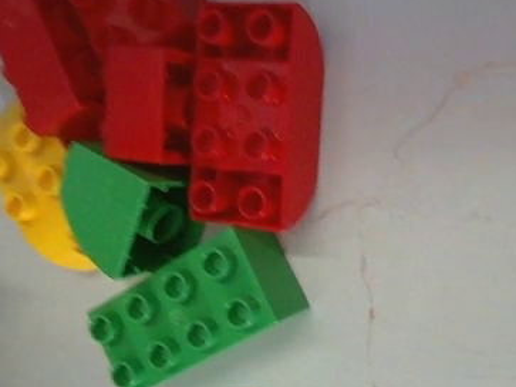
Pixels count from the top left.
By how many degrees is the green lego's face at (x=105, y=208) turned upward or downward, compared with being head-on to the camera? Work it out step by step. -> Normal (right, down, forward): x=-0.57, y=0.04, z=-0.82
Result: 6° down.
